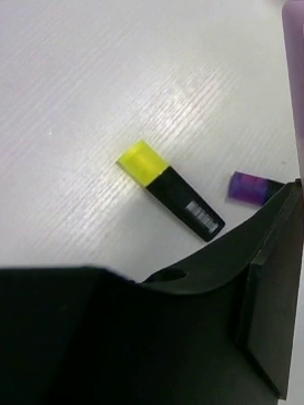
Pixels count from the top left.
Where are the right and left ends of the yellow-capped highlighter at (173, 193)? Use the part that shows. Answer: (217, 233) and (127, 150)
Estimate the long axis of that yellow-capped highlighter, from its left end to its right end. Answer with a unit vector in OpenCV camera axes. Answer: (0.71, 0.70, 0.05)
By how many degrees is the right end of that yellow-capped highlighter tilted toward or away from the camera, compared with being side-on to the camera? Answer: away by 4 degrees
